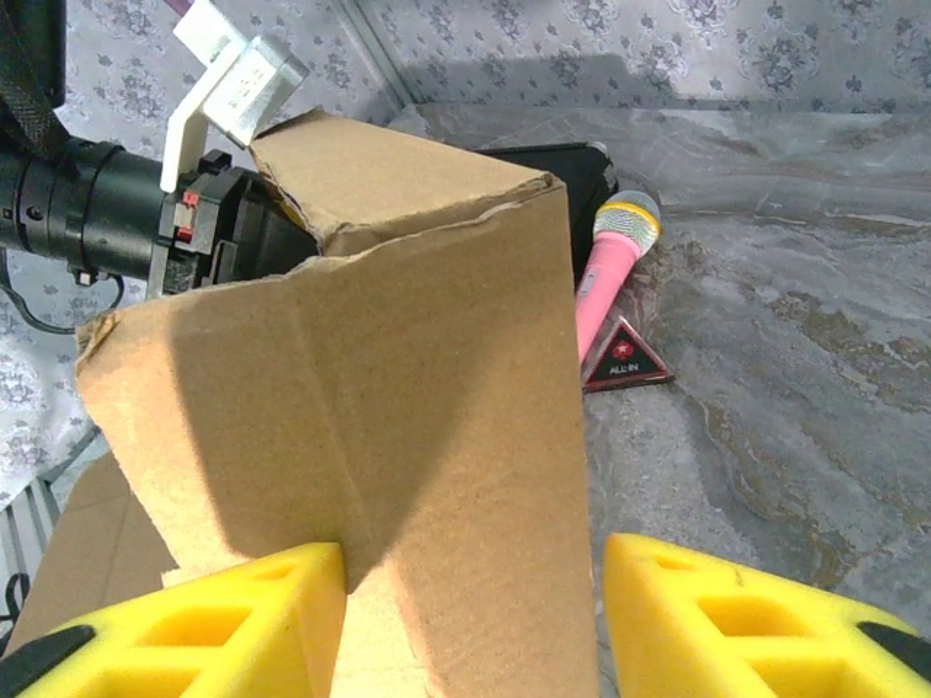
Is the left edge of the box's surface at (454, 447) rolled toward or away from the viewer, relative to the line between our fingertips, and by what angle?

toward by 29 degrees

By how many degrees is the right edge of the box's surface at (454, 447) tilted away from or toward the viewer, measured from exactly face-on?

away by 31 degrees

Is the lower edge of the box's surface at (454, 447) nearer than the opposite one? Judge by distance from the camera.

no

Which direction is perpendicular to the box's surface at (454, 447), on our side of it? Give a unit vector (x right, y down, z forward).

x=0.49, y=0.27, z=-0.83

